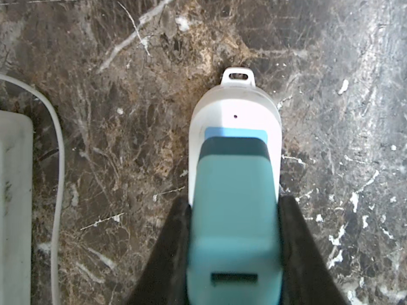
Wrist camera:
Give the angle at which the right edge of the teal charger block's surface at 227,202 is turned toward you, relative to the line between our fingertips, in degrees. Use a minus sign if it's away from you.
-2

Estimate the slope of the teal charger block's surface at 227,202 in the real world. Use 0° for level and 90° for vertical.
73 degrees.

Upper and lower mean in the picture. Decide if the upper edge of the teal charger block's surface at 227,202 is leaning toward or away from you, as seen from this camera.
Away from me.

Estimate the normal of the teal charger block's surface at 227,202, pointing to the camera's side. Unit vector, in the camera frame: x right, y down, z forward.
[-0.02, -0.69, -0.72]

